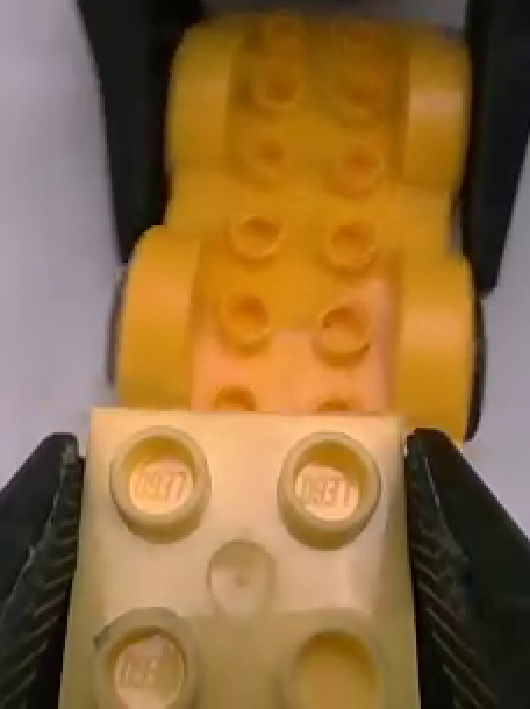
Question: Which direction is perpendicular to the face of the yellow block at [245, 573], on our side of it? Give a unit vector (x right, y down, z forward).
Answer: x=0.02, y=-0.35, z=-0.94

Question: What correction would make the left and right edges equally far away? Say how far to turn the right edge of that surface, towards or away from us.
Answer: 0 deg

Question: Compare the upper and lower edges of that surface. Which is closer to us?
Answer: Lower

